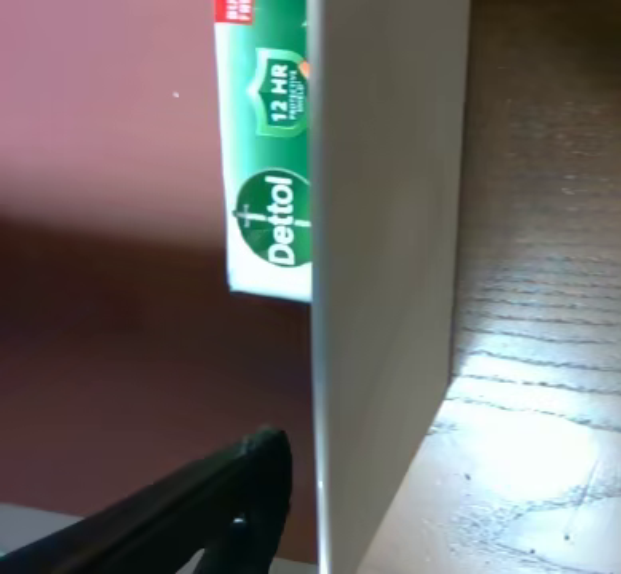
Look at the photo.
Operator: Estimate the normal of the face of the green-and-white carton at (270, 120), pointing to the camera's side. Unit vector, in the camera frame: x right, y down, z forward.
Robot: x=-0.51, y=0.29, z=-0.81
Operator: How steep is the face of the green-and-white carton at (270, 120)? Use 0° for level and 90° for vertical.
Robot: 4 degrees.
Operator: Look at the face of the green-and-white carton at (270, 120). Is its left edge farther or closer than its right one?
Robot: Farther.
